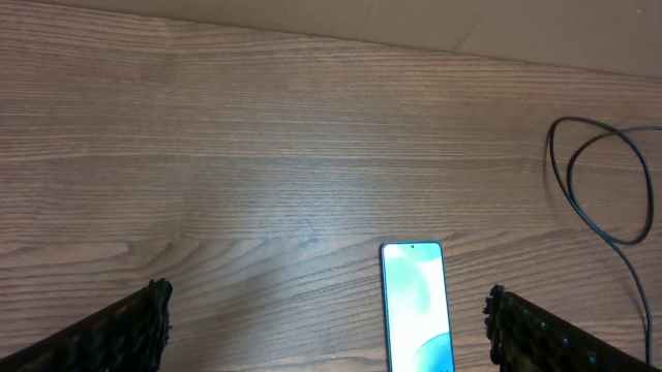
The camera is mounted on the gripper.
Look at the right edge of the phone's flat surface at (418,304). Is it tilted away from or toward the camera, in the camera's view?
away from the camera

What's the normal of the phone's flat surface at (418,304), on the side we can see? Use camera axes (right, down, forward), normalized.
[0.23, -0.22, -0.95]

